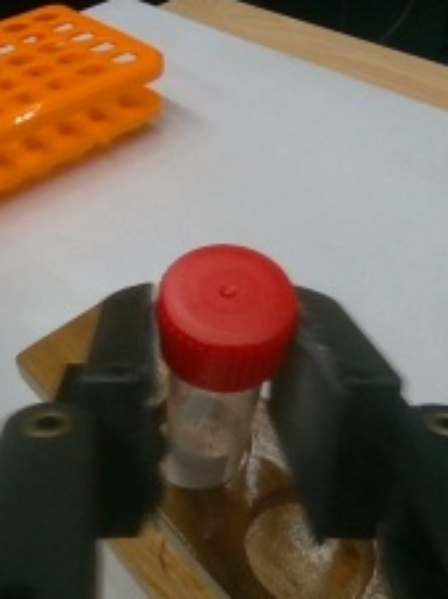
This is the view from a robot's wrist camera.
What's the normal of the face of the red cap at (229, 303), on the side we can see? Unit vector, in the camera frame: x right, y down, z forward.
x=0.19, y=-0.58, z=-0.79
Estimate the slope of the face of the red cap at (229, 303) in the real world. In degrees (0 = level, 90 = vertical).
12°
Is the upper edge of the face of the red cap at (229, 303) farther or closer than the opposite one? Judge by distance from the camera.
farther
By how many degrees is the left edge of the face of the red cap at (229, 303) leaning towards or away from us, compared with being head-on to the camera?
towards us by 14°
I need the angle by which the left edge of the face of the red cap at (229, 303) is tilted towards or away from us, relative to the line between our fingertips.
towards us by 5°
